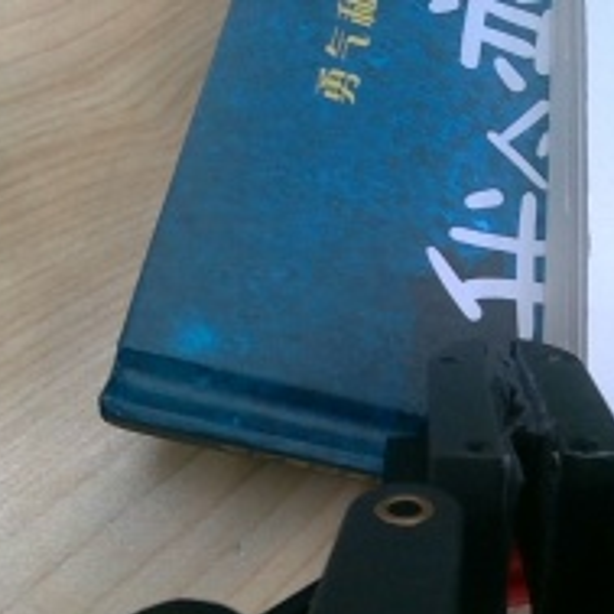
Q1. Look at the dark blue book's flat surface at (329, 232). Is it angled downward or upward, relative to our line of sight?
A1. up

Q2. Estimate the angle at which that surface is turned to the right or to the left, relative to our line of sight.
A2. right by 8°

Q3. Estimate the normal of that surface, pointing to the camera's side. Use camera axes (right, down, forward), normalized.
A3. x=0.08, y=-0.38, z=-0.92

